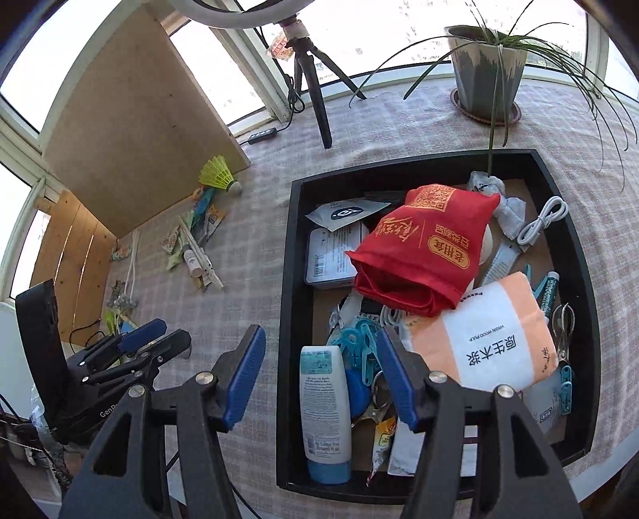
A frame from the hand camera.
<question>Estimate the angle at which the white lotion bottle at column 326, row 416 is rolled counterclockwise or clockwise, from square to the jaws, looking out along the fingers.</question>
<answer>5 deg counterclockwise</answer>
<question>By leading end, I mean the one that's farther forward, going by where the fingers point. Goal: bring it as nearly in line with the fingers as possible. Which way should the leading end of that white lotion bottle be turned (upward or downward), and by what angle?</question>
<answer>Turn it 61 deg downward</answer>
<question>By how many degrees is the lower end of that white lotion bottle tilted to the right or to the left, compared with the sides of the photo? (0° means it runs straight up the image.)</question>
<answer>5 deg to the right</answer>
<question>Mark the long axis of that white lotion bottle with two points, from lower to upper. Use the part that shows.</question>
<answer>column 331, row 485 and column 320, row 345</answer>
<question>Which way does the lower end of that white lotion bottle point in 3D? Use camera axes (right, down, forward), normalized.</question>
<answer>x=0.07, y=0.96, z=-0.27</answer>
